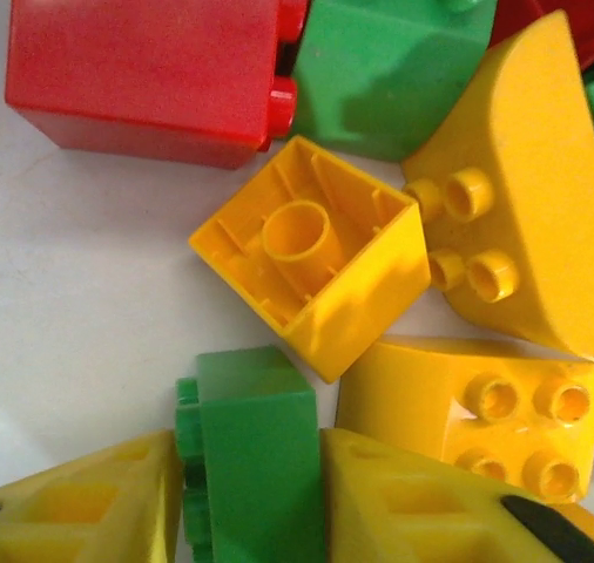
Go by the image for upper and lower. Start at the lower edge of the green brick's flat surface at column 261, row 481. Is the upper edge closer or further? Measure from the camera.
Closer

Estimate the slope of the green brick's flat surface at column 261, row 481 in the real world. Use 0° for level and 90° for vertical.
5 degrees

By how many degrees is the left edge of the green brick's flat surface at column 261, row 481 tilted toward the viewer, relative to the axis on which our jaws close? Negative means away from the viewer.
4

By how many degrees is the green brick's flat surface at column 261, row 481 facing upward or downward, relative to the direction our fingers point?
21 degrees upward

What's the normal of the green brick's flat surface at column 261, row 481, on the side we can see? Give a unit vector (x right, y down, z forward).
x=0.18, y=0.09, z=-0.98

